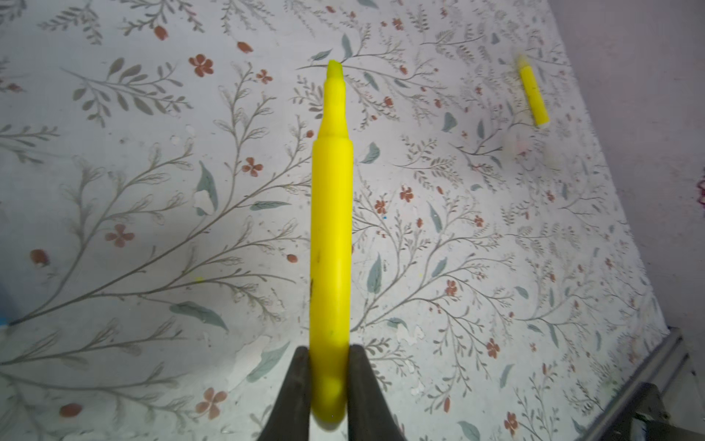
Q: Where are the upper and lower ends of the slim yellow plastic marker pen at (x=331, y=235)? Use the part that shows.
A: (x=334, y=60) and (x=326, y=428)
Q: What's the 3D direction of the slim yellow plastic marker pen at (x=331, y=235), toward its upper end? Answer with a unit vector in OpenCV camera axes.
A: [0.02, -1.00, 0.03]
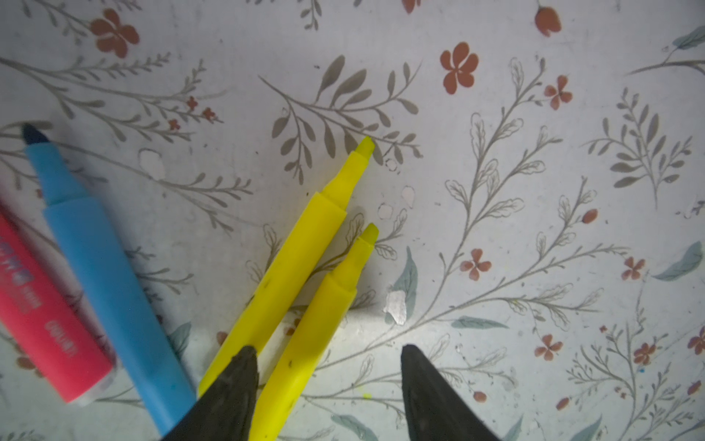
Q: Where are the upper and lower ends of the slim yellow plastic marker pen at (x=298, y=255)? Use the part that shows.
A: (x=371, y=139) and (x=205, y=400)
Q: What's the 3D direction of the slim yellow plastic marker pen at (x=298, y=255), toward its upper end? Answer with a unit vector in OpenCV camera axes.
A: [0.56, -0.82, -0.04]
